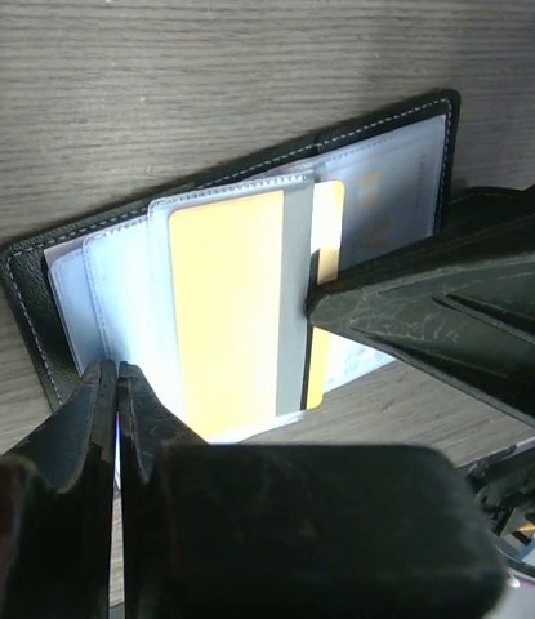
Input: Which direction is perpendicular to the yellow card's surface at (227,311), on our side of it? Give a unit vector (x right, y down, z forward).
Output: [0.55, 0.40, -0.73]
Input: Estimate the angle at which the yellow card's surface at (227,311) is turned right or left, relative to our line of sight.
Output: Right by 33°
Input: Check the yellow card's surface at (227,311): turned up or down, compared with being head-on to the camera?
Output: Down
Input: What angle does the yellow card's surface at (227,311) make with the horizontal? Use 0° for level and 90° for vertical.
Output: 4°
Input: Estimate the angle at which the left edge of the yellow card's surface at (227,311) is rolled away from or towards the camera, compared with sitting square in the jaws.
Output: Towards the camera by 19°
